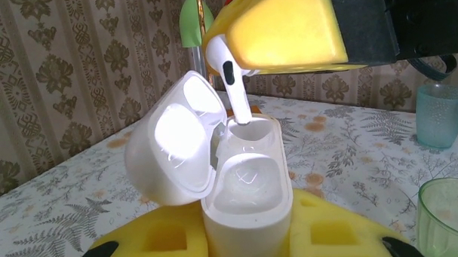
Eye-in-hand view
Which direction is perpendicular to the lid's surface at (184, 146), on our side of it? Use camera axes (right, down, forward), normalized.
x=0.77, y=-0.54, z=-0.33
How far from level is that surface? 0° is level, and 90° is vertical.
56°
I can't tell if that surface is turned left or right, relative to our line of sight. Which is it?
Right
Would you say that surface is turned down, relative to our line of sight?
Nope
